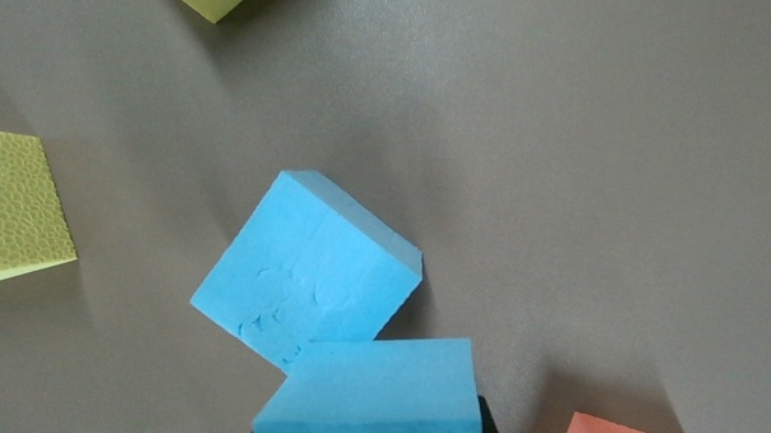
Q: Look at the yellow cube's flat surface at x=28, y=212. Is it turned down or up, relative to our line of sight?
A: up
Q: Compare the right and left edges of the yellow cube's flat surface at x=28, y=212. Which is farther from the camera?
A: the right edge
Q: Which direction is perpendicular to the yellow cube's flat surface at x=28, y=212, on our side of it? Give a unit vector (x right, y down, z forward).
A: [0.96, -0.25, -0.13]
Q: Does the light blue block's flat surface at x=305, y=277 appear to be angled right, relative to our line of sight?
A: no
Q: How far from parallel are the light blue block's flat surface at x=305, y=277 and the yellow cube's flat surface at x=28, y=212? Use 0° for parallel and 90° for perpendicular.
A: 87°
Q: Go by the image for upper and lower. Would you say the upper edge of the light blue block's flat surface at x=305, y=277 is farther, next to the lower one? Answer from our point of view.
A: no
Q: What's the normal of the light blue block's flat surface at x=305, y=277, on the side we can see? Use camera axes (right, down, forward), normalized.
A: [-0.07, 0.08, -0.99]
